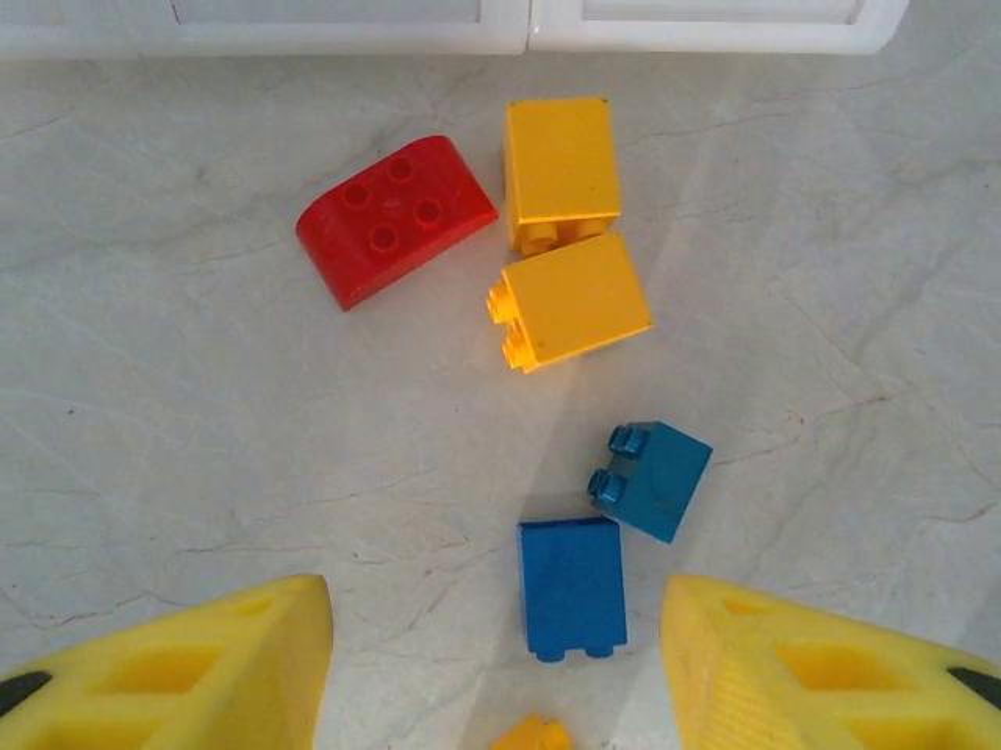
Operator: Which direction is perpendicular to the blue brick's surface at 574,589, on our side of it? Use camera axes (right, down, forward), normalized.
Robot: (0.06, -0.09, -0.99)
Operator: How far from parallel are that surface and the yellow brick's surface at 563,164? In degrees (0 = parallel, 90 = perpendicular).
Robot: 1°.
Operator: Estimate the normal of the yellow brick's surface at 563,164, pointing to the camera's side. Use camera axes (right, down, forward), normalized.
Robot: (0.07, -0.09, -0.99)
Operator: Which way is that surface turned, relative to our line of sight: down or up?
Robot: Up.
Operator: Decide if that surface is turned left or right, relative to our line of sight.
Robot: Right.
